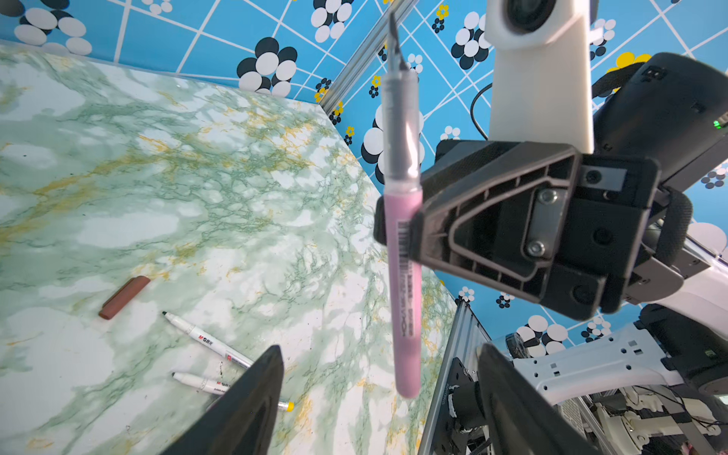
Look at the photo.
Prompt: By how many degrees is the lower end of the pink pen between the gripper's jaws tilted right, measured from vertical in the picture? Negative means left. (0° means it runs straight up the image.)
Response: 1

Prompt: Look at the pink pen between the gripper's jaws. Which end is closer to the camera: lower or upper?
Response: the upper end

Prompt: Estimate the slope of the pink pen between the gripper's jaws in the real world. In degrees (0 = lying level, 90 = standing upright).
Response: 38°

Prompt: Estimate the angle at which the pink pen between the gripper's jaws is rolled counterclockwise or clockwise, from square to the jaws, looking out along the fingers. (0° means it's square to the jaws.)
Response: 3° counterclockwise

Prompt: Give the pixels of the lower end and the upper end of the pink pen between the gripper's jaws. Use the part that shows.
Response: x=408, y=397 and x=398, y=13

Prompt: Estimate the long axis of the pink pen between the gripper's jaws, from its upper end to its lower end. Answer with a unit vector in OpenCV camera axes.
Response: x=0.07, y=0.94, z=0.34

